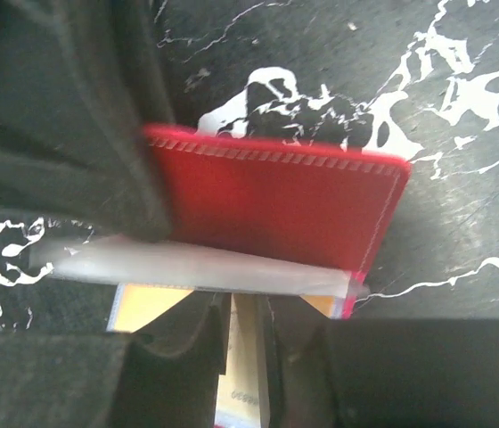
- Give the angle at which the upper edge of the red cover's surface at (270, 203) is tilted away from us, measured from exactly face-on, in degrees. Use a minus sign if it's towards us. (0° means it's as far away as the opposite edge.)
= -40
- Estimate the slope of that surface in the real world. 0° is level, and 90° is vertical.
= 32 degrees
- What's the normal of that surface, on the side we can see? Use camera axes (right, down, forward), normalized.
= (-0.16, 0.66, -0.73)
